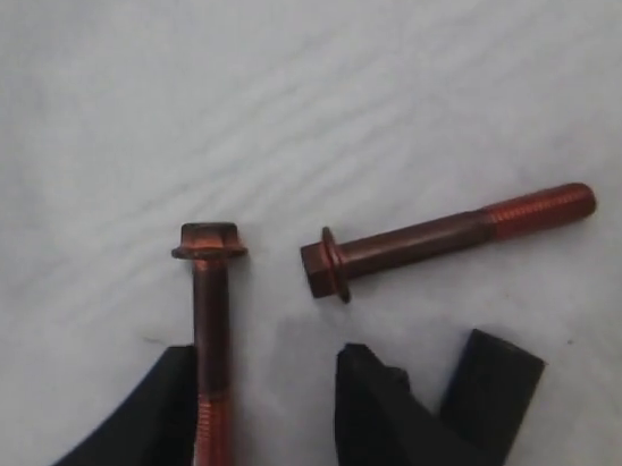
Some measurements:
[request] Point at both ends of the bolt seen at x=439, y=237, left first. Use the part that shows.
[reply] x=306, y=274 and x=594, y=195
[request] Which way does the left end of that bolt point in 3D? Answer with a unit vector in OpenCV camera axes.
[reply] x=-0.96, y=0.27, z=-0.05
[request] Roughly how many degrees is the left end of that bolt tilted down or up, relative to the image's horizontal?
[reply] 15 degrees down
